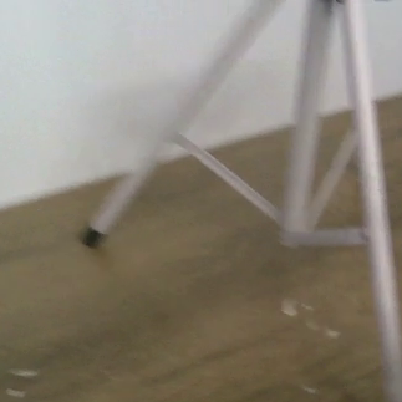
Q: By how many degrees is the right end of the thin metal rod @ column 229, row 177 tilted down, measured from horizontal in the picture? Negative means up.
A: 39
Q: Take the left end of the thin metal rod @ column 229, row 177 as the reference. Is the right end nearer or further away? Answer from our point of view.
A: Further away.
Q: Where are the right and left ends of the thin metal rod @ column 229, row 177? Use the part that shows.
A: column 279, row 217 and column 177, row 135
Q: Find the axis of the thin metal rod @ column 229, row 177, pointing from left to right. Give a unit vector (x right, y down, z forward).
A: [0.77, 0.58, 0.26]
